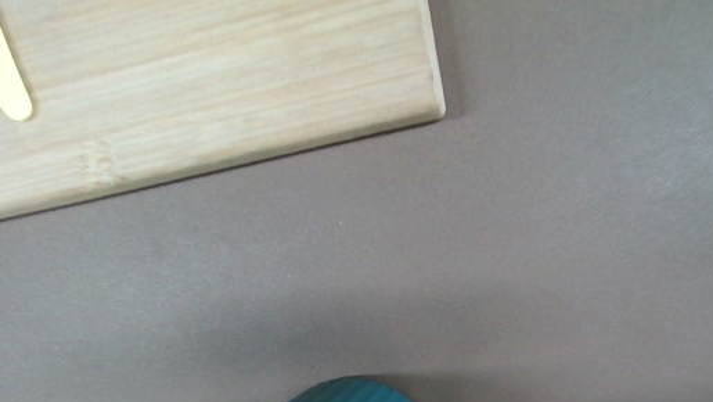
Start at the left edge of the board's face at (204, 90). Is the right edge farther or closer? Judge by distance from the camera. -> Closer
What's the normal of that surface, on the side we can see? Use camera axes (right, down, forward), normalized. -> (-0.22, -0.01, -0.97)
